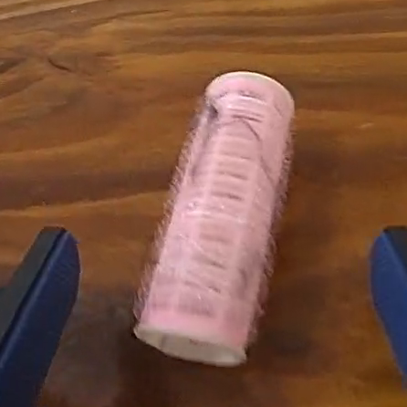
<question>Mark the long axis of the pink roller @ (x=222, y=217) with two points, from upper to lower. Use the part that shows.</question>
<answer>(x=250, y=72) and (x=192, y=360)</answer>
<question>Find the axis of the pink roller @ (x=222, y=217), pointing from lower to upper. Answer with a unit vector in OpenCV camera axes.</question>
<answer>x=0.19, y=-0.87, z=0.45</answer>
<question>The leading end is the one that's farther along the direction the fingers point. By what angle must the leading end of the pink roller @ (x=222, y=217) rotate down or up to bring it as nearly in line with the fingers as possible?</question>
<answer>turn it down by 36°</answer>
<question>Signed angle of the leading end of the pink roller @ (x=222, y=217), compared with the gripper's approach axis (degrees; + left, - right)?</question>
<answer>-12</answer>
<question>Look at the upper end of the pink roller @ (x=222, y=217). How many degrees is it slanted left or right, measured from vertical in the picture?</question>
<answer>right by 11°</answer>
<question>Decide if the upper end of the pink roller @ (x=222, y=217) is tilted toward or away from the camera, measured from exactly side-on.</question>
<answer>away</answer>
